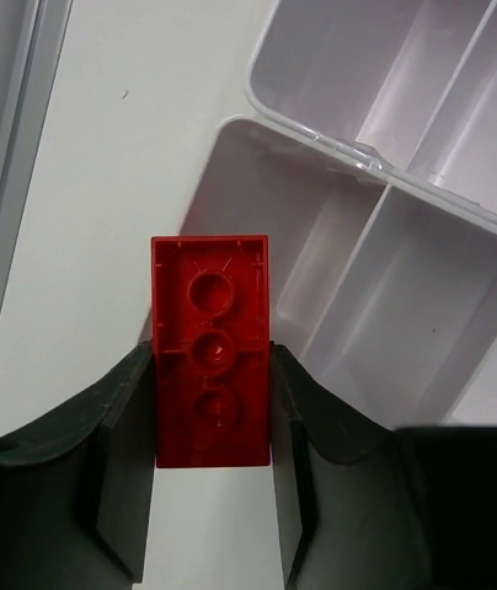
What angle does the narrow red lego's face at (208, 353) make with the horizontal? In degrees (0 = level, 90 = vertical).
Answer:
28°
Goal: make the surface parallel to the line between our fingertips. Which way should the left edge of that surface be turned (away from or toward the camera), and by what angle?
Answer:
Turn it away from the camera by 2°
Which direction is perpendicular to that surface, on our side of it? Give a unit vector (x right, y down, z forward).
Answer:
[0.06, -0.03, -1.00]
